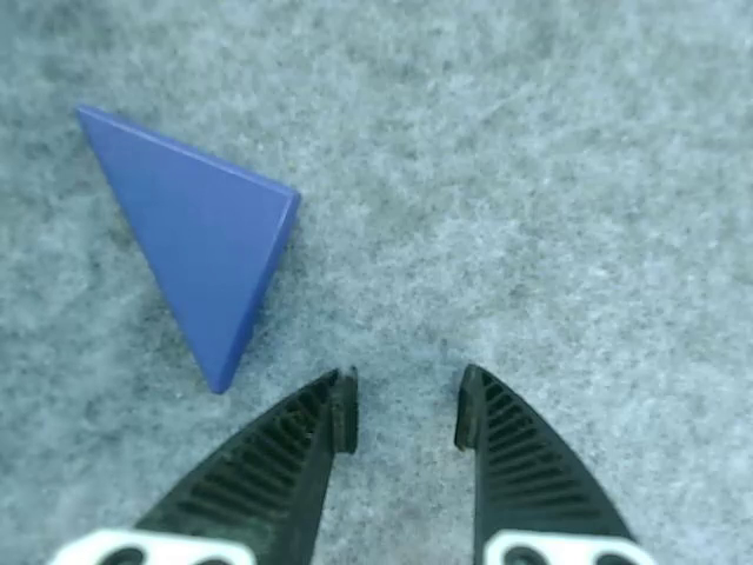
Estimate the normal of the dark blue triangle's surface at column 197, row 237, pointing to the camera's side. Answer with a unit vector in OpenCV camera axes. [0.01, 0.10, -0.99]
